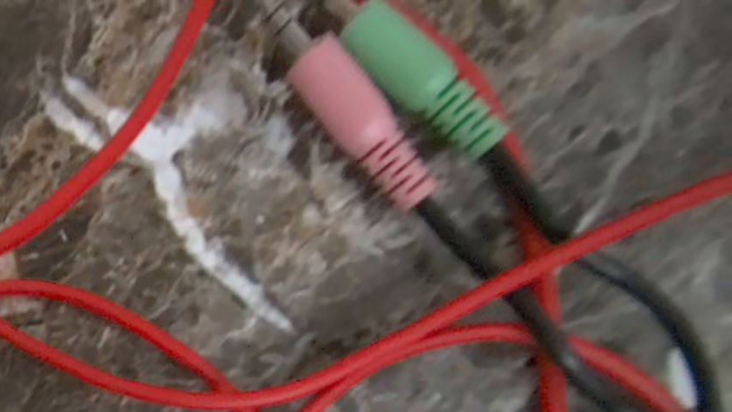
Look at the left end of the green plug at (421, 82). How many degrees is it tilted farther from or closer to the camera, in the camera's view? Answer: Closer by 2 degrees.
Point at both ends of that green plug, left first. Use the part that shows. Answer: (349, 20) and (495, 146)
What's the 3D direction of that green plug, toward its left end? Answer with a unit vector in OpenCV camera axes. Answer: (-0.71, -0.70, -0.08)
